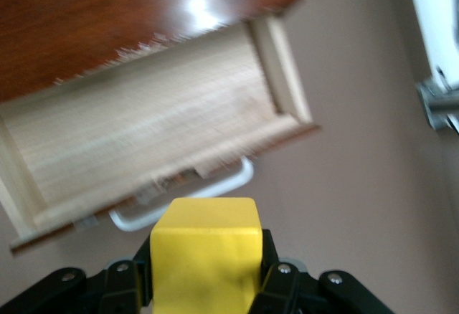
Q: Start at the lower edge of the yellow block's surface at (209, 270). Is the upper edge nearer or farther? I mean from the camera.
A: Nearer.
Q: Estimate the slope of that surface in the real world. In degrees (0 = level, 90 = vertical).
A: 11 degrees.
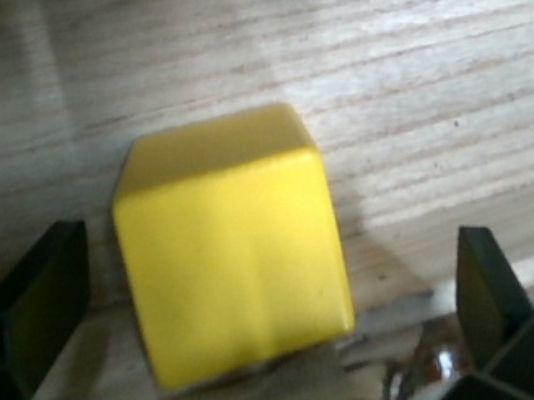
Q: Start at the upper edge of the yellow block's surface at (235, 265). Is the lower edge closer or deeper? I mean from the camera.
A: Deeper.
